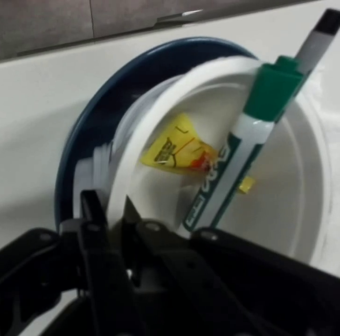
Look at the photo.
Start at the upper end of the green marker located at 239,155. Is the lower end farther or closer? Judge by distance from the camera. Farther.
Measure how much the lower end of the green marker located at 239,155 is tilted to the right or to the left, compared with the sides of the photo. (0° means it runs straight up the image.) Left by 29 degrees.
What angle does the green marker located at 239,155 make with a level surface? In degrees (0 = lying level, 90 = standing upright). 21 degrees.
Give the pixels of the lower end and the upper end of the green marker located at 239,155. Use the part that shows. 193,240 and 292,58
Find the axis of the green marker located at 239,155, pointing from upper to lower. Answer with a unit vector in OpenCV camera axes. [-0.32, 0.81, 0.49]
